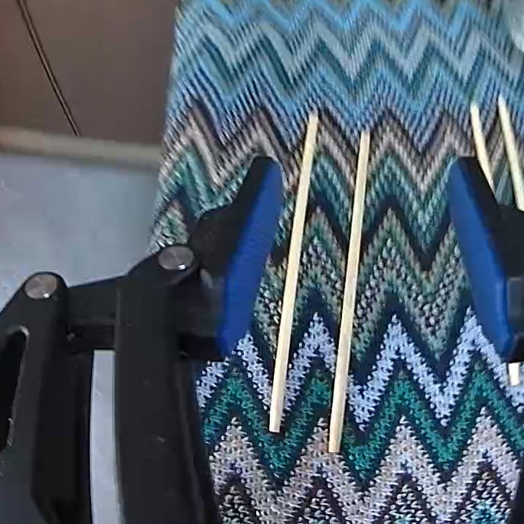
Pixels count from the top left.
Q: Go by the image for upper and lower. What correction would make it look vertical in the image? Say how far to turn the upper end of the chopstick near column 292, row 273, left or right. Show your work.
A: Ends: upper column 314, row 111; lower column 274, row 432
Result: Turn it left by 7 deg.
